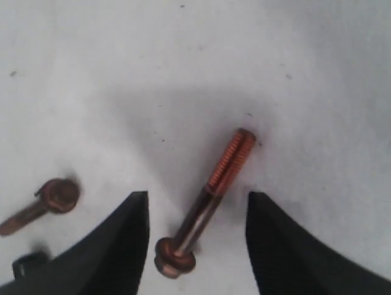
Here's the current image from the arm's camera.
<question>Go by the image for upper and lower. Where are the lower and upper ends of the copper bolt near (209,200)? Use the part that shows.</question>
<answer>(164,275) and (249,131)</answer>
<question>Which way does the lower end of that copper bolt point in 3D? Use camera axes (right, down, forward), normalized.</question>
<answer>[-0.47, 0.84, 0.27]</answer>
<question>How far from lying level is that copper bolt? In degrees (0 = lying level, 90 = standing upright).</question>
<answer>7 deg</answer>
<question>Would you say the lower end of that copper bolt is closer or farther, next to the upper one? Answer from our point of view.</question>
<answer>farther</answer>
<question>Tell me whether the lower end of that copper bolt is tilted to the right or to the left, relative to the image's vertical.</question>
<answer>left</answer>
